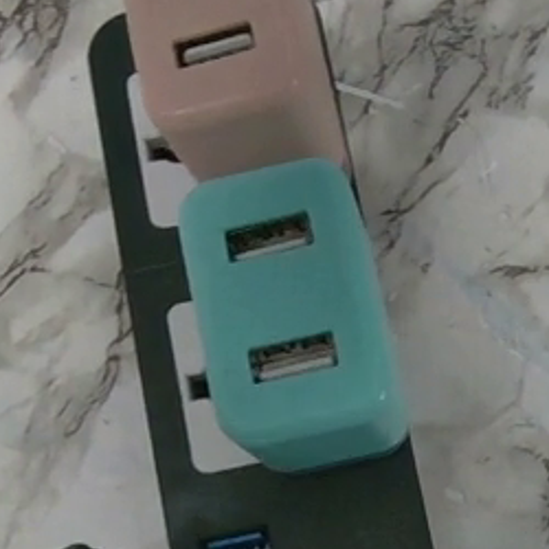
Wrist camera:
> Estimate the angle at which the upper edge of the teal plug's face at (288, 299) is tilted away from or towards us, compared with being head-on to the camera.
Away by 15 degrees
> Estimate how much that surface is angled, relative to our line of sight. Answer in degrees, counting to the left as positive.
9
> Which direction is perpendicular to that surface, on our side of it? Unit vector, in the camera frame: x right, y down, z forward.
x=-0.16, y=-0.28, z=-0.95
